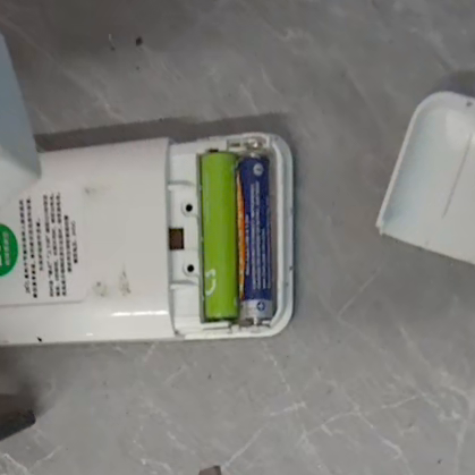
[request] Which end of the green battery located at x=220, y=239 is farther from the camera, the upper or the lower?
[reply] Upper
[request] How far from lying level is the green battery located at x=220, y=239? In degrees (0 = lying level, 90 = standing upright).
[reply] 1 deg
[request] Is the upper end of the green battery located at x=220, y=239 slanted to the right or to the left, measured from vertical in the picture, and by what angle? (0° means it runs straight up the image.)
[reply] 2 deg left
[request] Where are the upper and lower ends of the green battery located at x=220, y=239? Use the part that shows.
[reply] x=216, y=152 and x=223, y=321
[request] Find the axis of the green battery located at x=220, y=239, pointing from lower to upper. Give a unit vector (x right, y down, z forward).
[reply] (-0.05, -0.98, 0.18)
